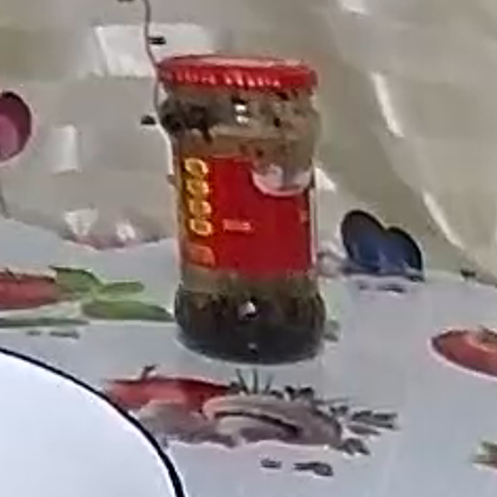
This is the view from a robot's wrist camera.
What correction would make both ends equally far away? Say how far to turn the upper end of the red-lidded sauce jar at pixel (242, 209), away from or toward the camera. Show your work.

Ends: upper (234, 55); lower (246, 364)
Axis, lower to upper (right, down, forward): x=0.02, y=-0.96, z=-0.26
Result: Turn it away from the camera by 14°

